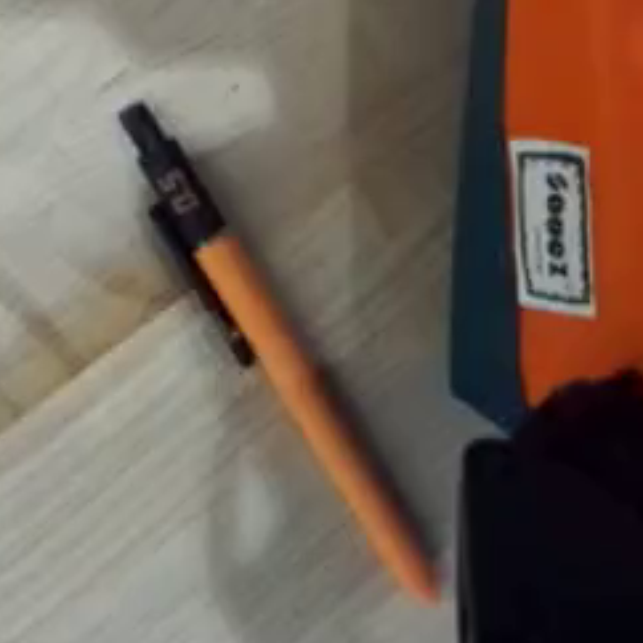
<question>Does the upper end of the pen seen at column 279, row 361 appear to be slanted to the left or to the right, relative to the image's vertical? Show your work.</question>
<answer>Ends: upper column 118, row 112; lower column 433, row 600
Result: to the left</answer>
